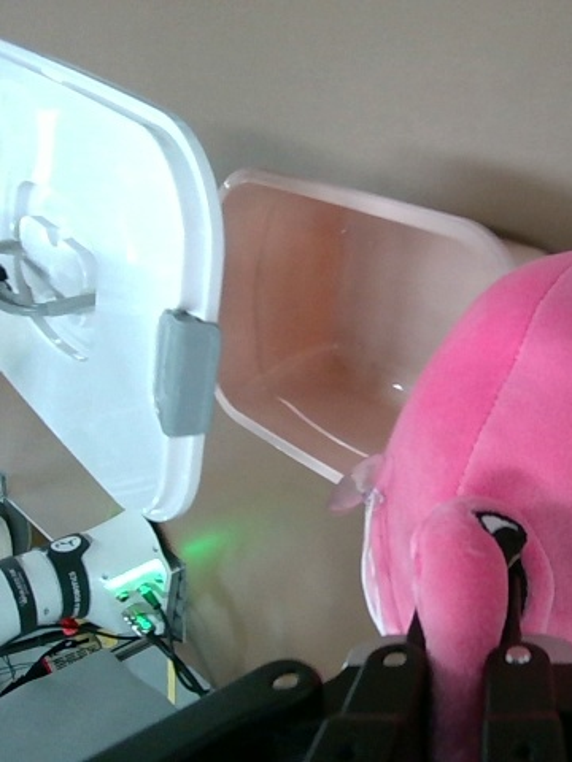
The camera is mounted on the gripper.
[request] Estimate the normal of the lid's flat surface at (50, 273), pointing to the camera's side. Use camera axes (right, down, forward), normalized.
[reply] [-0.72, 0.27, -0.64]
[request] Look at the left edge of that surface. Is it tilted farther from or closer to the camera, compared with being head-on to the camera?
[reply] farther from the camera
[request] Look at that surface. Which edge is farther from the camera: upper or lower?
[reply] the lower edge
